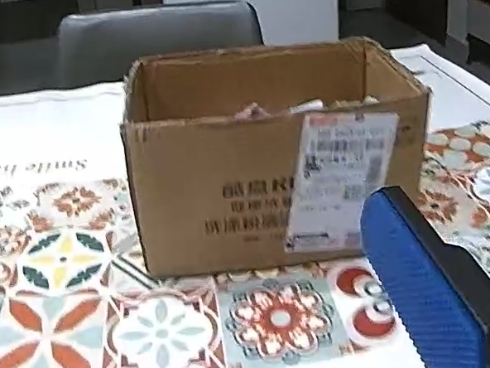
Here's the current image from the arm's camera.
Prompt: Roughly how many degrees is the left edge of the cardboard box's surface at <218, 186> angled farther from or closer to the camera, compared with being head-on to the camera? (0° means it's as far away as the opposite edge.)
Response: closer by 4°

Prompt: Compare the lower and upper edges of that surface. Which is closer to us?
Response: upper

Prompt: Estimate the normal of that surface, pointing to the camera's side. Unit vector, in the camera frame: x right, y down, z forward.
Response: x=0.11, y=0.56, z=-0.82

